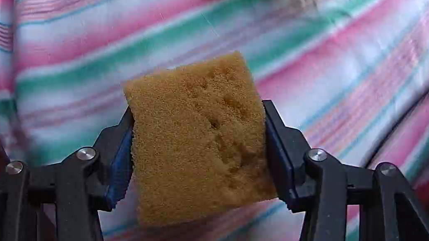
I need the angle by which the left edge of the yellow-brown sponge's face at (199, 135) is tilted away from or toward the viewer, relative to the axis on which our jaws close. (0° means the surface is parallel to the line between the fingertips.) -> 5 deg toward the viewer
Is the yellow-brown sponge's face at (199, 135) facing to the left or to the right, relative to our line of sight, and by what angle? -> 6 deg to the right
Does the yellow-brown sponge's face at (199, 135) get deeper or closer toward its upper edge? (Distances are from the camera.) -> Deeper
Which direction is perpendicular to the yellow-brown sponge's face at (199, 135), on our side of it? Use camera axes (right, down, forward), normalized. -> [0.14, -0.39, -0.91]
